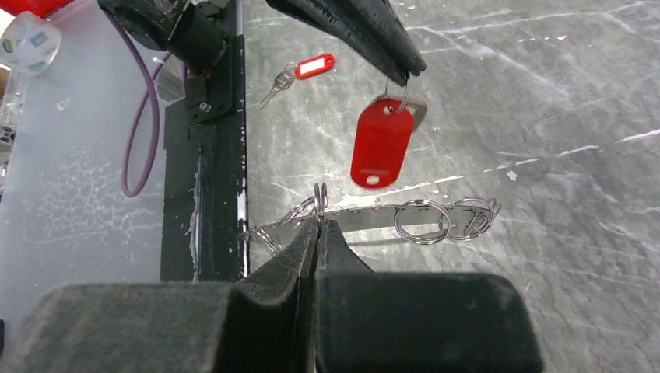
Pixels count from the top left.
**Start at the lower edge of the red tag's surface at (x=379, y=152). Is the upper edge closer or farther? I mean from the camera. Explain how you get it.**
Normal (right, down, forward): x=-0.18, y=0.70, z=-0.69
Result: closer

